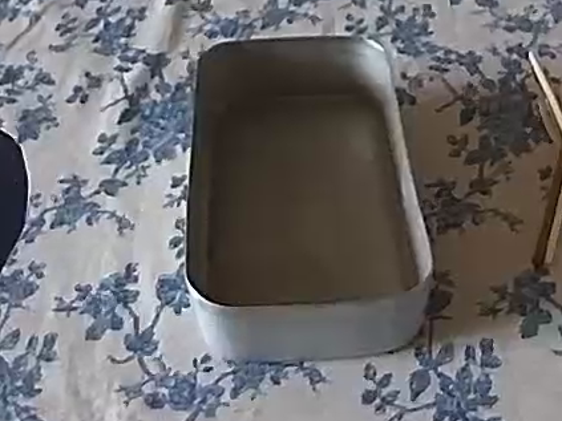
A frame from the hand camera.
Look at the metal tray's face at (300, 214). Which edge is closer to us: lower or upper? lower
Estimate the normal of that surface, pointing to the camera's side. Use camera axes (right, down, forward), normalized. x=-0.03, y=-0.63, z=-0.78
